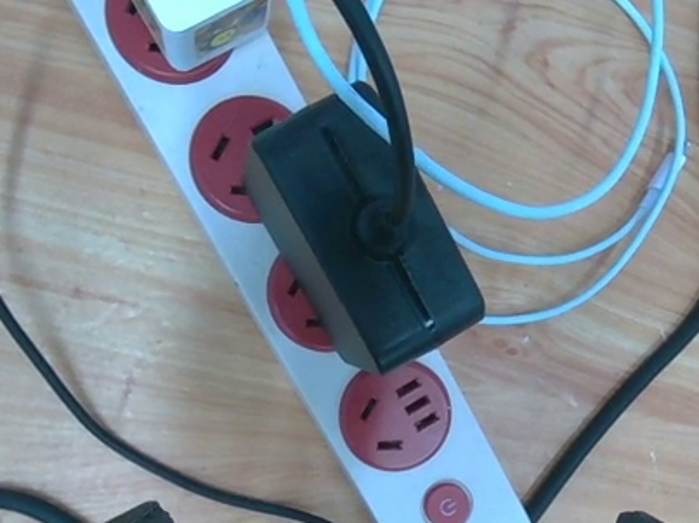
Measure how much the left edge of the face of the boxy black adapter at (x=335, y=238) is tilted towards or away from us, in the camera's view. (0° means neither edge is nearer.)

5° towards us.

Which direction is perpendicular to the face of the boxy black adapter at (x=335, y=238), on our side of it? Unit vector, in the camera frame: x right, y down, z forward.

(0.11, -0.04, -0.99)

